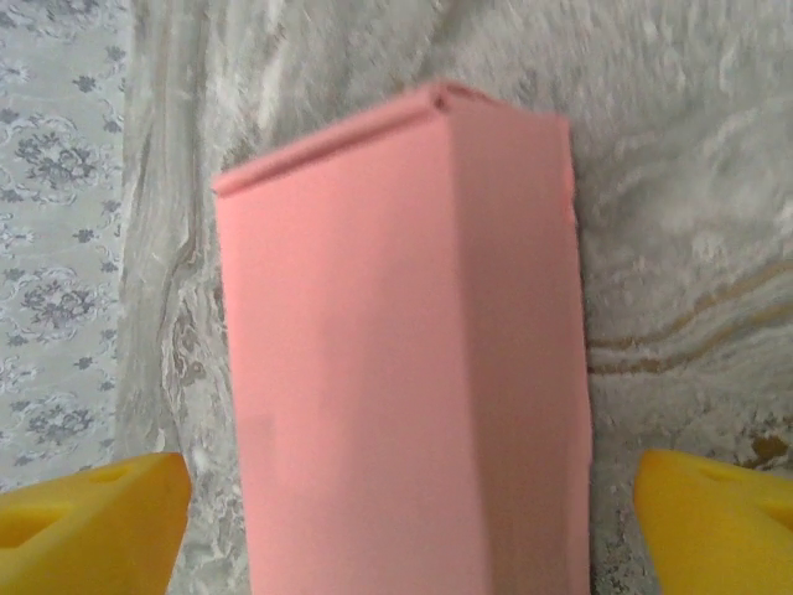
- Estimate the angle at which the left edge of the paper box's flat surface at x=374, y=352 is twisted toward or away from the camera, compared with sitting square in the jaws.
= away by 43°
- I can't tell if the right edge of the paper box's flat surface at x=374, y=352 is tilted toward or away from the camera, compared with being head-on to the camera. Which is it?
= toward
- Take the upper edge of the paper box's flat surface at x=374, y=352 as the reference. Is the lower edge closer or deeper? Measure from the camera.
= deeper
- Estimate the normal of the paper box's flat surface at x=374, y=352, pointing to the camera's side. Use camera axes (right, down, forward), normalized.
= [-0.70, 0.10, -0.71]
